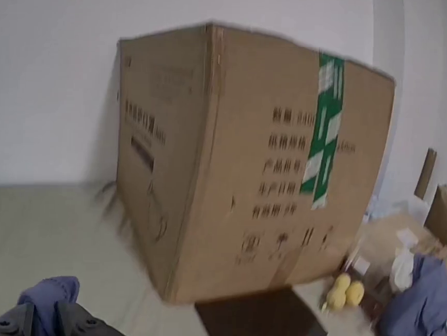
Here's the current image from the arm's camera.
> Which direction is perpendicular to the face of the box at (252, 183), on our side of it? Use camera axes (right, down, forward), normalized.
x=0.46, y=0.37, z=-0.81
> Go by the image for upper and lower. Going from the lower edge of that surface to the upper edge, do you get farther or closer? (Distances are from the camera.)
closer
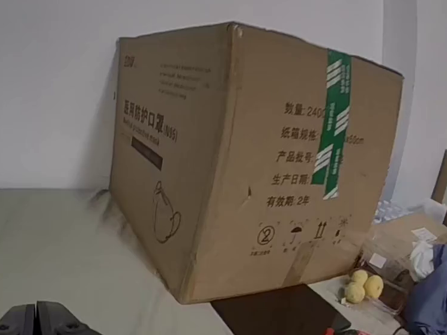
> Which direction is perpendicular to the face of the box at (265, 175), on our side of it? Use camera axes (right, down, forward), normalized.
x=0.51, y=0.31, z=-0.80
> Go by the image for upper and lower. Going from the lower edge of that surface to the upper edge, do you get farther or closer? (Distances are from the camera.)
closer
